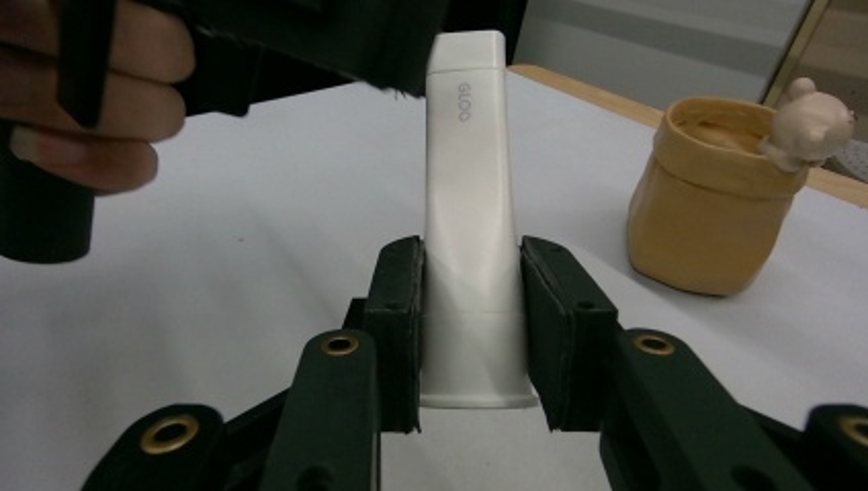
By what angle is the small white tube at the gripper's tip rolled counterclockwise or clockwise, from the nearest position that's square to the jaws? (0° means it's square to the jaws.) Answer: 2 deg counterclockwise
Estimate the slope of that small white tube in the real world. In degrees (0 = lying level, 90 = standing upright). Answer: 35 deg
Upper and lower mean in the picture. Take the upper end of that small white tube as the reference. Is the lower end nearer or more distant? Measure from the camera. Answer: Nearer
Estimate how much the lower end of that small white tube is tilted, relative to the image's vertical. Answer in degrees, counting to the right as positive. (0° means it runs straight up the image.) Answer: 3
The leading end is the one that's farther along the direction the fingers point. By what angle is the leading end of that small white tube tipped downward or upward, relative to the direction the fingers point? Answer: 56 deg upward
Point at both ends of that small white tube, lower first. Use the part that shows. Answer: (481, 406) and (461, 34)
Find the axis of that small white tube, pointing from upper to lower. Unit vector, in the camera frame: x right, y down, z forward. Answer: (0.03, 0.96, -0.28)
